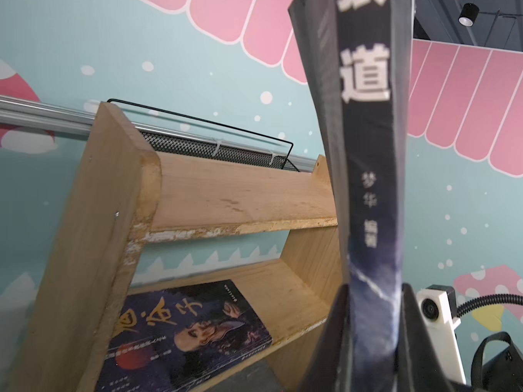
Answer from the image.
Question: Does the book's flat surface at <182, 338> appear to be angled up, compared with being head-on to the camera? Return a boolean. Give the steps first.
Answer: Normal (right, down, forward): (0.35, -0.86, -0.37)
Result: true

